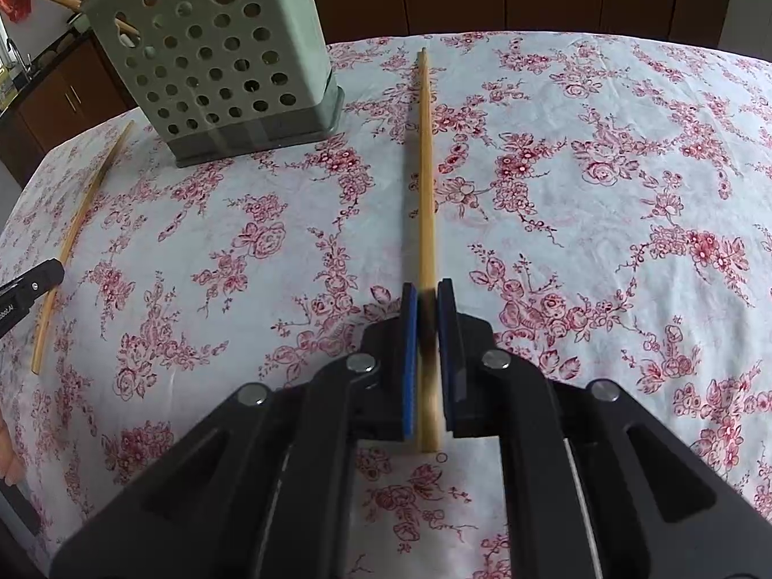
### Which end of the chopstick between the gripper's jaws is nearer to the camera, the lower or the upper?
the lower end

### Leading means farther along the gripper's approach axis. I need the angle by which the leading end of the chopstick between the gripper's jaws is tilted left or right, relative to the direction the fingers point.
left by 1 degree

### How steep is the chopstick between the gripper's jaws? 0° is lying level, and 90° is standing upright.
0 degrees

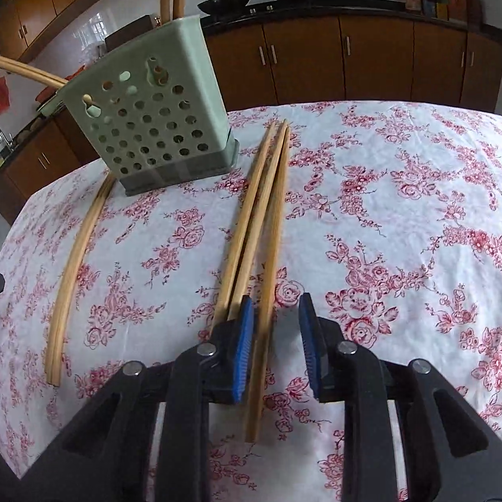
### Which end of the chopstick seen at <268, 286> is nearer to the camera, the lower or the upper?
the lower end

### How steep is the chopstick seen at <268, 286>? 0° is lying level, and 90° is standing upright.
0 degrees

